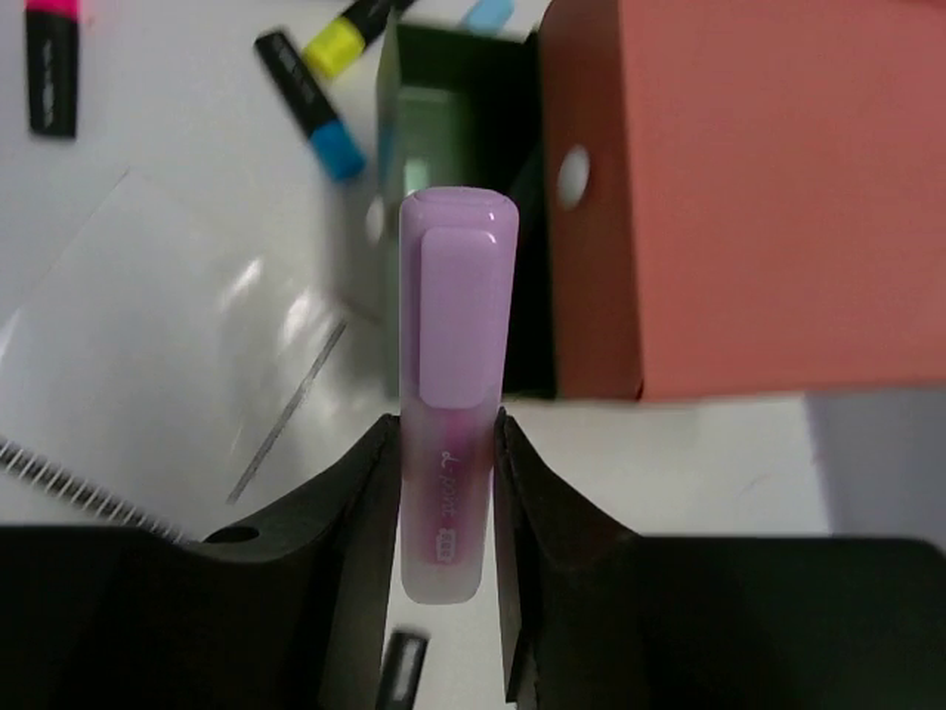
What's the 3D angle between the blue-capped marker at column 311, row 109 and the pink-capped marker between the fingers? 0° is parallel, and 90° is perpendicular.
43 deg
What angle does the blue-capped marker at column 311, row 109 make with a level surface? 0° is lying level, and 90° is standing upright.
1 deg
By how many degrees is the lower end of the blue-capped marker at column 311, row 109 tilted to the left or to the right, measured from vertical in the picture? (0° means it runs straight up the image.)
Right by 32 deg
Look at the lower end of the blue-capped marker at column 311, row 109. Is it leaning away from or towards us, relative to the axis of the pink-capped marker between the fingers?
Towards
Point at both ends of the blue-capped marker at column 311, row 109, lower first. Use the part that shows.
column 353, row 176 and column 264, row 33
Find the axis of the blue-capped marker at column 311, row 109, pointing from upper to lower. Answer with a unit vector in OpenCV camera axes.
x=0.53, y=0.85, z=0.05
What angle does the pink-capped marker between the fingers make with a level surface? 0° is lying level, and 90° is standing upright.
35 deg
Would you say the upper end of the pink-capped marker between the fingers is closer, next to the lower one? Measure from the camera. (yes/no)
Yes
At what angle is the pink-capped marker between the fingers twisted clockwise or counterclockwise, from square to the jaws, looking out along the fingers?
CW by 4 deg
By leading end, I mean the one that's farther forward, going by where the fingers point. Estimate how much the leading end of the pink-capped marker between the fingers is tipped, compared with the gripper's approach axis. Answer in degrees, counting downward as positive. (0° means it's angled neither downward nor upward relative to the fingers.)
-68
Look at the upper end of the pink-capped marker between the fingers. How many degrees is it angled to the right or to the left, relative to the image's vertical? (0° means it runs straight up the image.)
Right by 3 deg
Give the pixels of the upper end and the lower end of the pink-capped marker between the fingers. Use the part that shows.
column 462, row 187 and column 438, row 603
